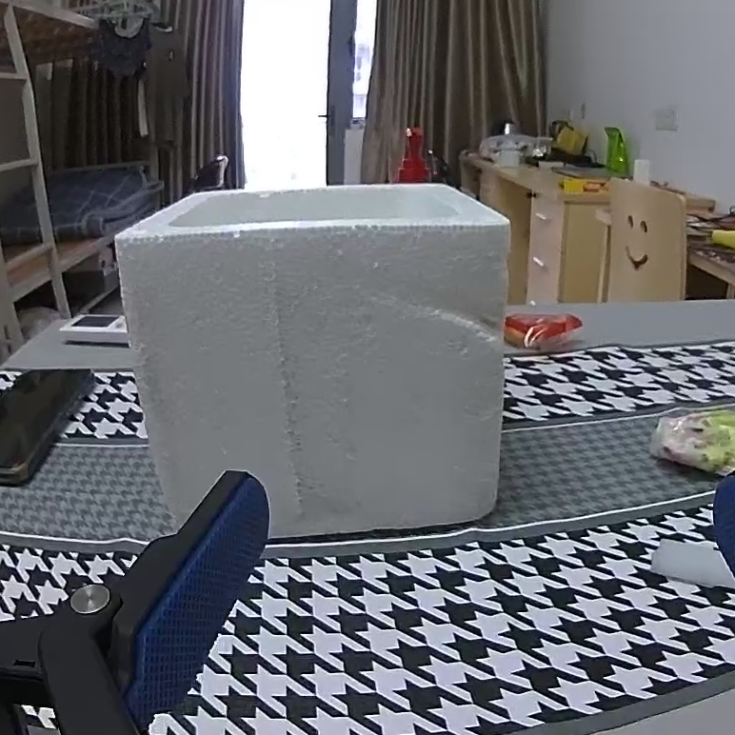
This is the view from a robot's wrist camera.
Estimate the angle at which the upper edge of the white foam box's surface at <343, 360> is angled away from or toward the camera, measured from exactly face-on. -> Toward by 23 degrees.
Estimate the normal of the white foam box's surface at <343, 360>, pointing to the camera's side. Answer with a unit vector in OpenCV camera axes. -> (0.07, 0.40, -0.91)
